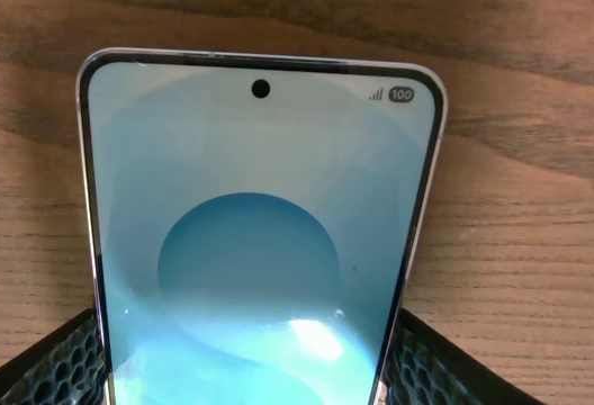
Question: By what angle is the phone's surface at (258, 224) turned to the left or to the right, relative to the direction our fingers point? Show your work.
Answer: Normal (right, down, forward): x=0.14, y=0.33, z=-0.93
Fingers: x=-0.13, y=-0.44, z=0.89
Result: 0°.

